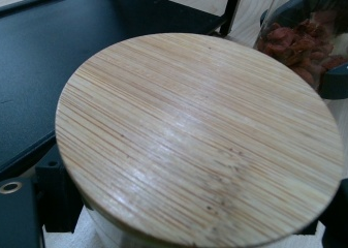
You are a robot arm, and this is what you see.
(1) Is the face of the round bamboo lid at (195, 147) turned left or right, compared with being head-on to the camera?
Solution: right
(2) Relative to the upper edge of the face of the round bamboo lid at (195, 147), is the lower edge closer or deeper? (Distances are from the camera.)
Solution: closer
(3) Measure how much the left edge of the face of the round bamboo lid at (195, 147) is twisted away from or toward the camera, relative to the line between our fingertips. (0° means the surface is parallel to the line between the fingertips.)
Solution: 0°
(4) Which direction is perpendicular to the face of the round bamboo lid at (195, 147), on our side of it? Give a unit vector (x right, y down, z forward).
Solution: x=0.09, y=-0.63, z=-0.77
